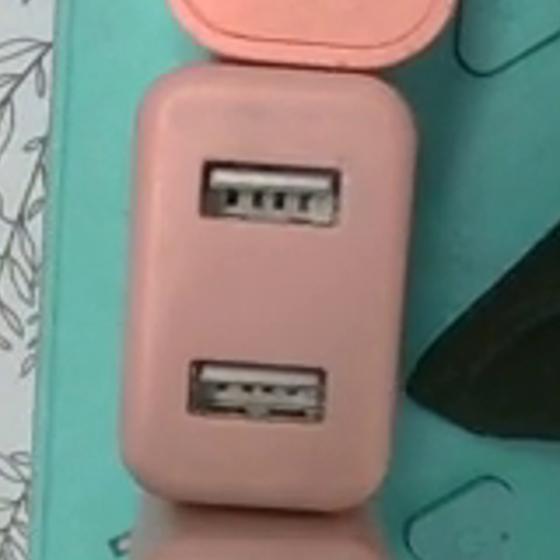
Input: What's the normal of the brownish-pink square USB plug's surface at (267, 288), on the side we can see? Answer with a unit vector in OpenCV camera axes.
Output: [0.06, 0.02, -1.00]
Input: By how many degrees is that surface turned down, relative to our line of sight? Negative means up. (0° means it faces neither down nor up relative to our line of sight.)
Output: 1
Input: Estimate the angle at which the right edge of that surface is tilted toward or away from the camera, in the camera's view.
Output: 3 degrees away
